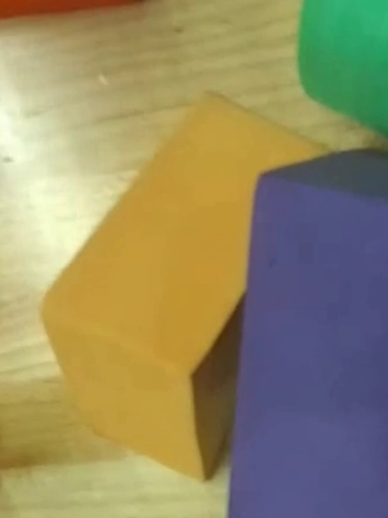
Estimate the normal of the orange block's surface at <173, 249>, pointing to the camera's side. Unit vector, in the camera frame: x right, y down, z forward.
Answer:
[-0.09, -0.52, -0.85]
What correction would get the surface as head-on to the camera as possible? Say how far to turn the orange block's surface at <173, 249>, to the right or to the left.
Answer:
Turn it right by 7 degrees
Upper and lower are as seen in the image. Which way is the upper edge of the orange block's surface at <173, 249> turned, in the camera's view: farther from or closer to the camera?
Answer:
Farther
